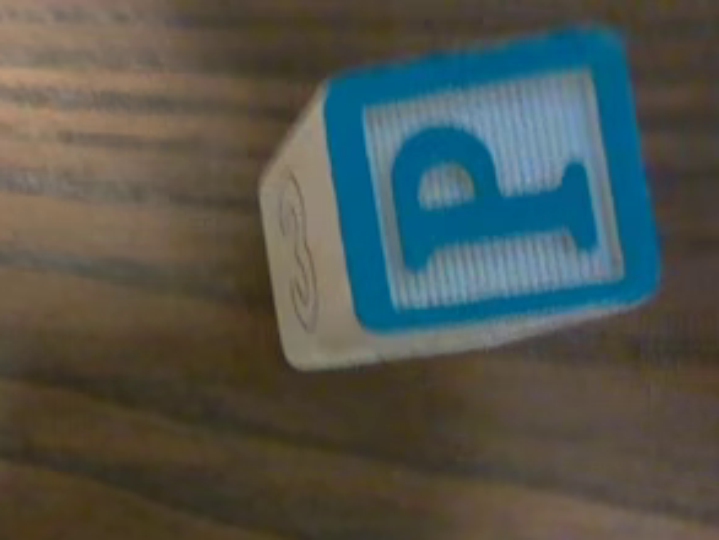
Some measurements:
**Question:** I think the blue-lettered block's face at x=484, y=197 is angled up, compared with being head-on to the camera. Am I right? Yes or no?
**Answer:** Yes

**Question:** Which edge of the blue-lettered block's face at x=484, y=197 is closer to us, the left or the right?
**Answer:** The left edge

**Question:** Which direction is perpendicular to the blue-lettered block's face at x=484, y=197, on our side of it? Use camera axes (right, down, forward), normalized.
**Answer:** x=0.30, y=-0.22, z=-0.93

